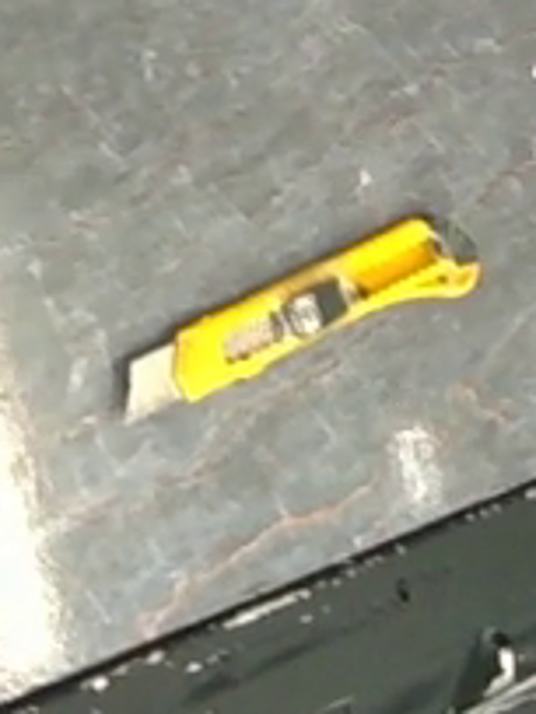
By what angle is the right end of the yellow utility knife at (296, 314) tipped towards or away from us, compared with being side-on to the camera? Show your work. Ends: right (466, 232); left (120, 398)
Axis, left to right (right, down, forward): [0.82, -0.38, 0.43]
Result: Away from us by 28 deg.
